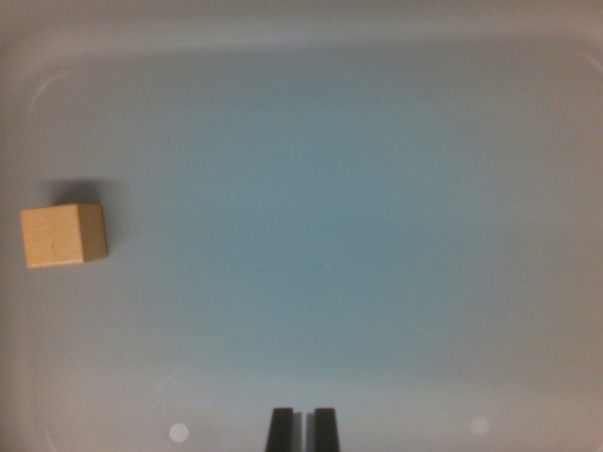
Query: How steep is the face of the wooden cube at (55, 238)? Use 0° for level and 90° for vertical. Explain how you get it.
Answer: Normal (right, down, forward): [-0.06, 0.02, -1.00]
Up: [-0.05, 0.02, -1.00]
Result: 1 degree
